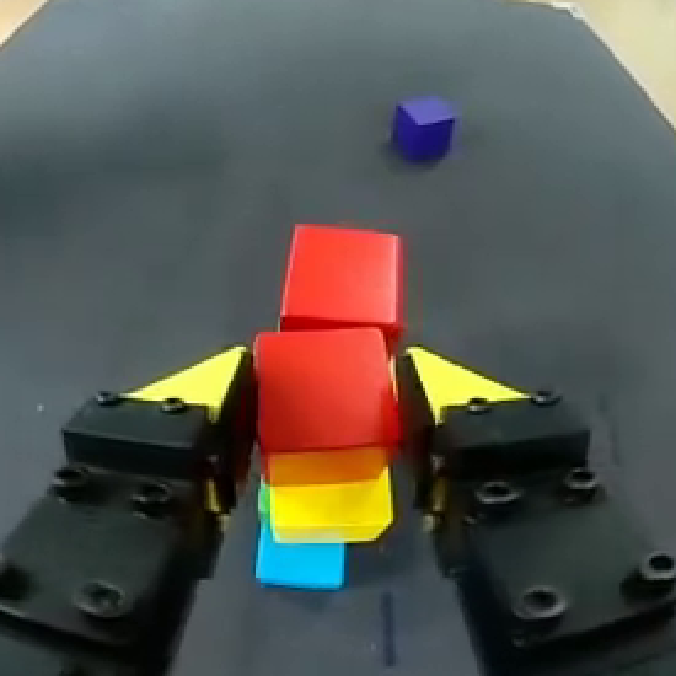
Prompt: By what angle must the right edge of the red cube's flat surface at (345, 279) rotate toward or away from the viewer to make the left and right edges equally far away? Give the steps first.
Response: Normal (right, down, forward): [0.08, -0.51, -0.86]
Result: turn it 6° toward the viewer

